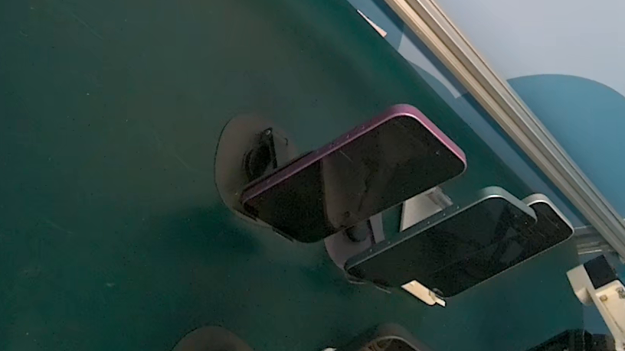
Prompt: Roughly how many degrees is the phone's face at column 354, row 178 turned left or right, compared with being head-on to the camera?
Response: Left by 3°.

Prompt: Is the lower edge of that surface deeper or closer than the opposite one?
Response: Deeper.

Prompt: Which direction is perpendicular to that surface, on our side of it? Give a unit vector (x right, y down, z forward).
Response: (-0.09, 0.81, -0.58)

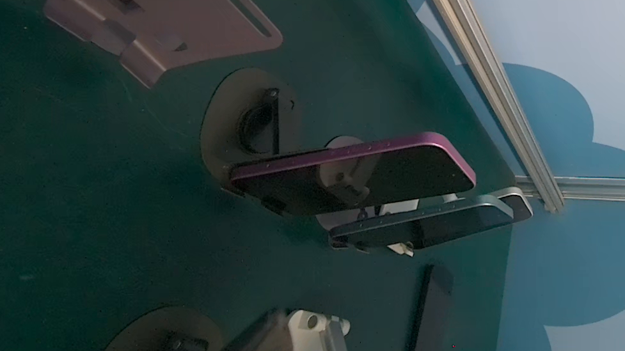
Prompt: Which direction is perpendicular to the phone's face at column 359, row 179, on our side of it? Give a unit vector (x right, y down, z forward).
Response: (-0.18, 0.90, -0.39)

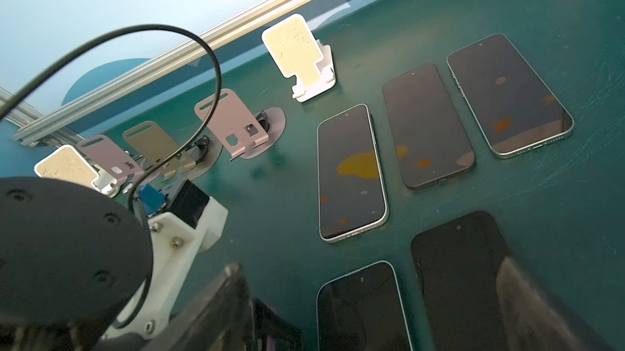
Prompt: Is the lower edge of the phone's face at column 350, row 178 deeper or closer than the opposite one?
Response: Closer.

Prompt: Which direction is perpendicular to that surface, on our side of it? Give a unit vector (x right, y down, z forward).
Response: (-0.51, -0.49, -0.71)

